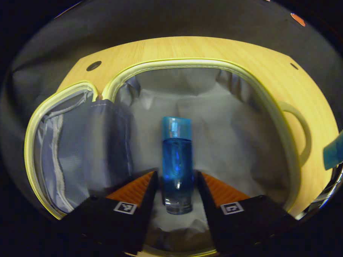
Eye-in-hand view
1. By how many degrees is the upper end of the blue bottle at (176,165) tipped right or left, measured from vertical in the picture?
4° left
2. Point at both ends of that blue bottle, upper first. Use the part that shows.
(173,116) and (180,214)
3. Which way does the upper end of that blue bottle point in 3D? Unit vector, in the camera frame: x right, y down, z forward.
[-0.05, -0.95, 0.32]
